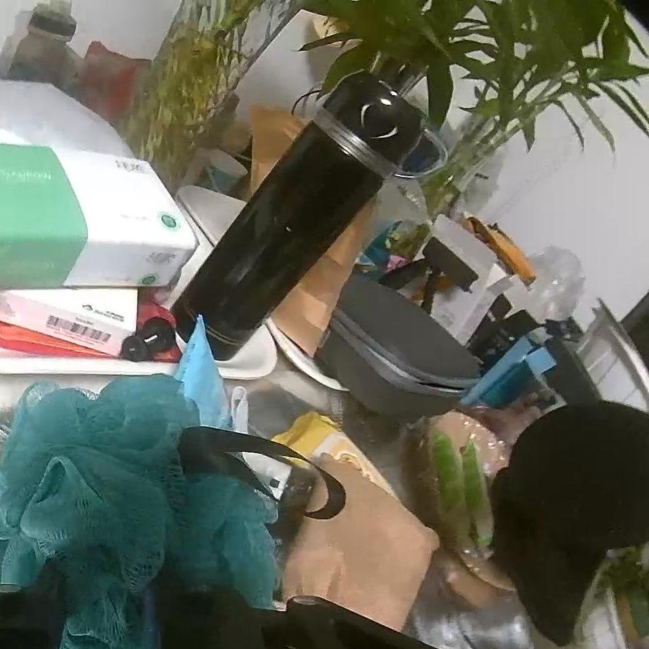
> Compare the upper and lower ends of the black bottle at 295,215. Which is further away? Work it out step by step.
Ends: upper 391,88; lower 195,346
Axis, lower to upper (right, down, forward): [0.64, -0.67, -0.37]
Result: lower
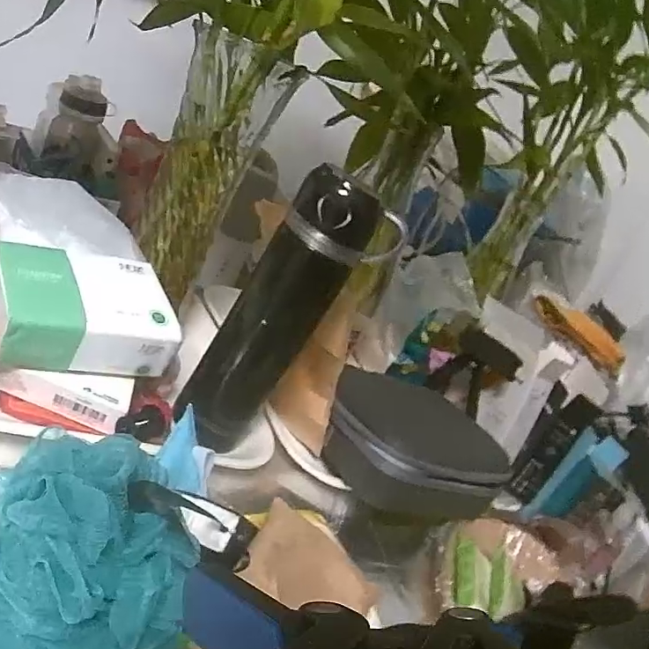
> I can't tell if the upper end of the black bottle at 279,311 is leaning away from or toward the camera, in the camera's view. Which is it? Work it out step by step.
Ends: upper 356,181; lower 195,439
Axis, lower to upper (right, down, forward): [0.55, -0.77, -0.33]
Result: toward
